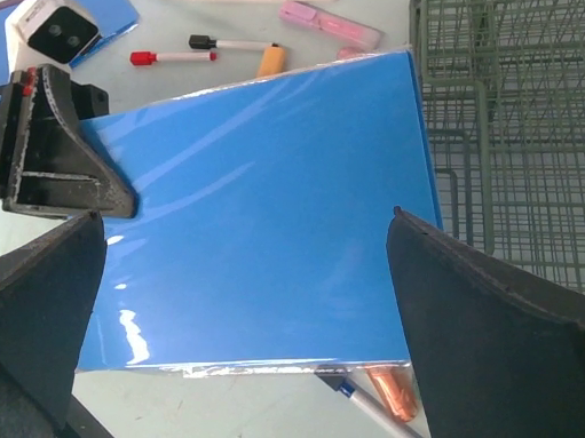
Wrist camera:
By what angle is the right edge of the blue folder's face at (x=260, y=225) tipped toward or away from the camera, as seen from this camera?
20 degrees toward
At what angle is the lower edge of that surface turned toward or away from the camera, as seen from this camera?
6 degrees toward
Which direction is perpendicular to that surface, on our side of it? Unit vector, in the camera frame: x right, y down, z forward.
x=-0.28, y=-0.11, z=-0.95
